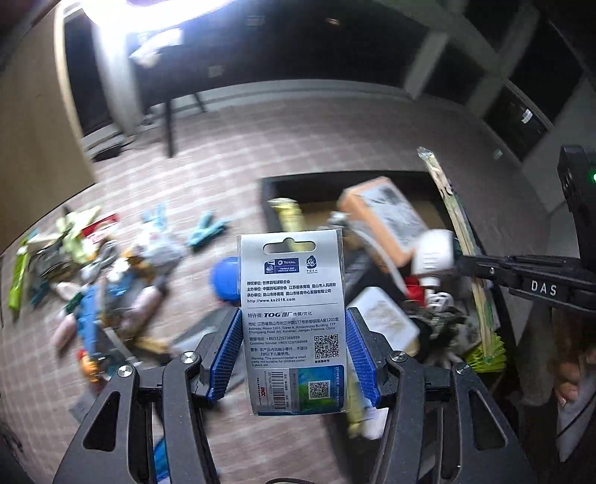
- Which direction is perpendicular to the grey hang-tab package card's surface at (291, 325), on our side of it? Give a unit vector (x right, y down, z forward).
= [0.05, -0.27, -0.96]
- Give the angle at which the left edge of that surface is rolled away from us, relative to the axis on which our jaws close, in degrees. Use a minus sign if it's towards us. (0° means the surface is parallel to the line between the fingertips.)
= -1
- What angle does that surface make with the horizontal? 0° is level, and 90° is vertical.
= 14 degrees
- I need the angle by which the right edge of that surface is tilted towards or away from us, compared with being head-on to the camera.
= 1 degree away
